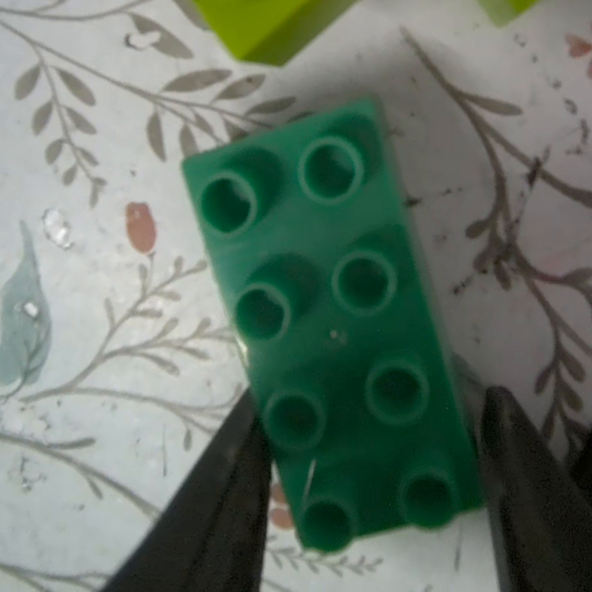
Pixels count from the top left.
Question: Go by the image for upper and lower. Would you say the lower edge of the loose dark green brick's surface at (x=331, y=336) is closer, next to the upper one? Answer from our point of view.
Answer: No.

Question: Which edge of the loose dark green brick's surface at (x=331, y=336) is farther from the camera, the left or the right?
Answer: The left edge.

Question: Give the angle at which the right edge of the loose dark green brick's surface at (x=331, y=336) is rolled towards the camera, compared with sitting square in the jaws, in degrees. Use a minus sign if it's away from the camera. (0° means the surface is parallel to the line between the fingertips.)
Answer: 2

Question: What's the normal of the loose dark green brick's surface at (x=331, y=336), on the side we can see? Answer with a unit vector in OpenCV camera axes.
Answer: [-0.19, 0.38, -0.91]

